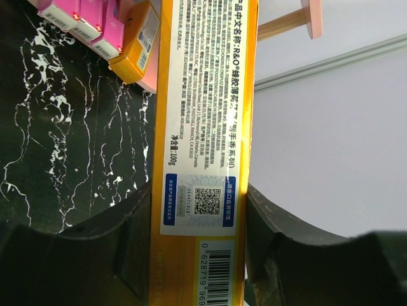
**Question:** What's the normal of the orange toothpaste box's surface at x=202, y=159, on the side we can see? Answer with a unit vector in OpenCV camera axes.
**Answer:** [0.06, -0.01, -1.00]

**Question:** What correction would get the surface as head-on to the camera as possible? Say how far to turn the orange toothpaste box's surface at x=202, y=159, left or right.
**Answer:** turn it 3 deg left

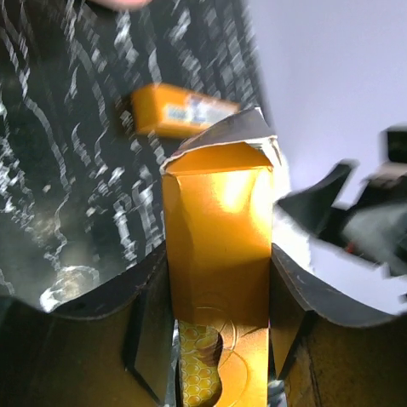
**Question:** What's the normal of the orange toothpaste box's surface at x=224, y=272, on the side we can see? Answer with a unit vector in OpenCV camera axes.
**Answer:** [0.07, 0.27, -0.96]

